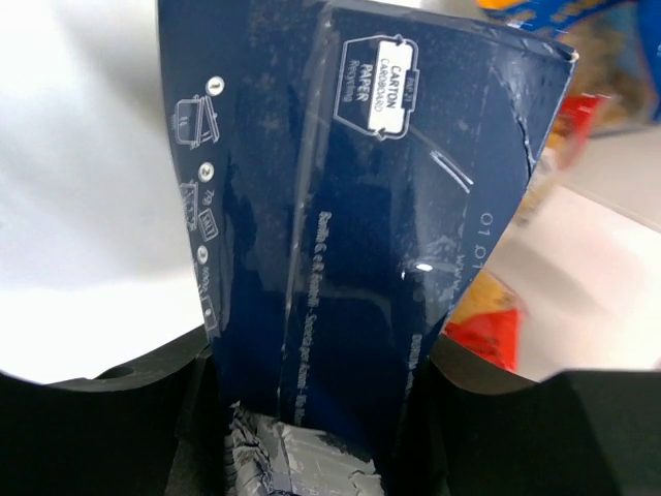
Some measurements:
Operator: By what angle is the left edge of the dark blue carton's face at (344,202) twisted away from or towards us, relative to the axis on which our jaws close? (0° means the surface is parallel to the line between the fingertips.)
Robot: away from us by 1 degree
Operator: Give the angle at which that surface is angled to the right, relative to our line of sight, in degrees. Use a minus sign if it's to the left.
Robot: -1
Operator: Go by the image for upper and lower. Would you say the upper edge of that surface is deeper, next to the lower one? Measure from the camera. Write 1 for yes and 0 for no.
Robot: 0
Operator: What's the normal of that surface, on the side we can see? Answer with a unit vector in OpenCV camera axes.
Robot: (-0.05, 0.27, -0.96)
